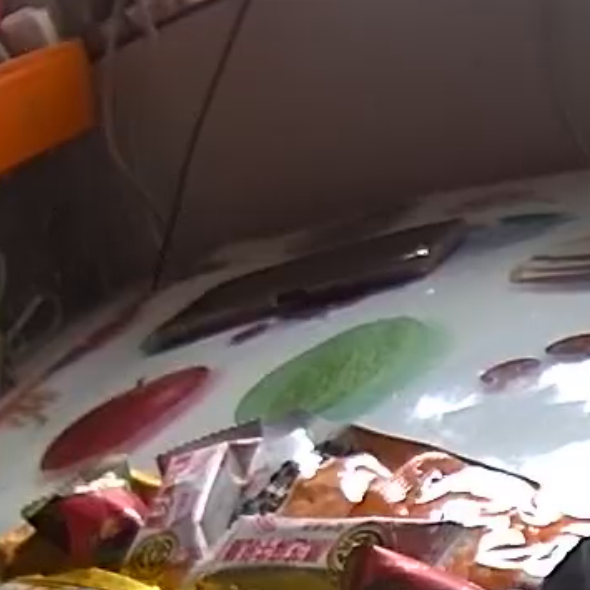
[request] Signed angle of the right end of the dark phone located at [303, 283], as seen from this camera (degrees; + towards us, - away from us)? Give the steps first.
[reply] Ends: right [470, 240]; left [141, 339]
Axis, left to right (right, down, forward): (0.86, -0.20, -0.46)
Result: 28
